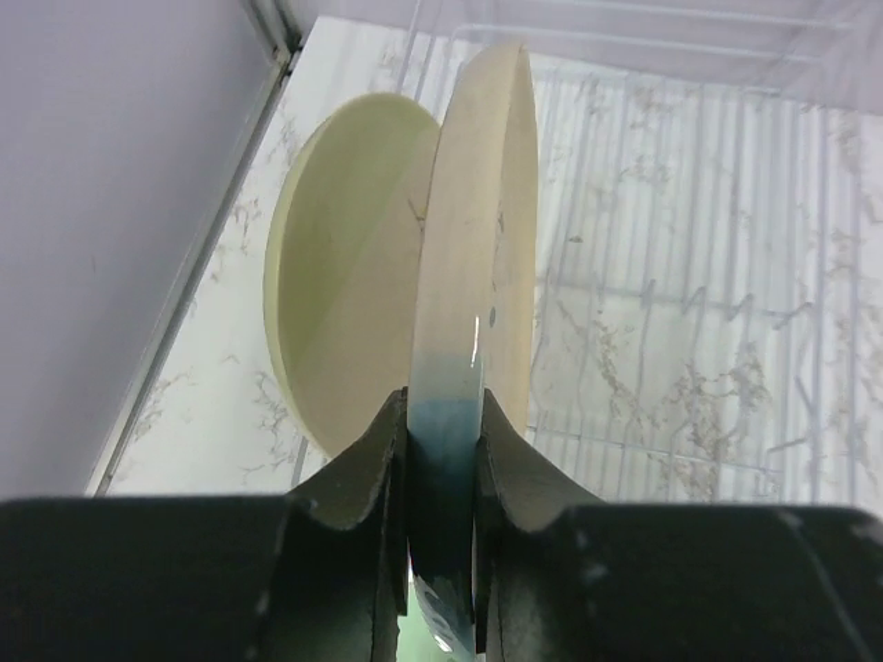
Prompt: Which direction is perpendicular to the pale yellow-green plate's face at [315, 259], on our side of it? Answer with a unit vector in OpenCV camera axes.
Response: [0.88, 0.13, -0.46]

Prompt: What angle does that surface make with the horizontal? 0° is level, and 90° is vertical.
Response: 71 degrees

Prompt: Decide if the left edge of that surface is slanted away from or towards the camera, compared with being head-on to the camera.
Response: Towards the camera

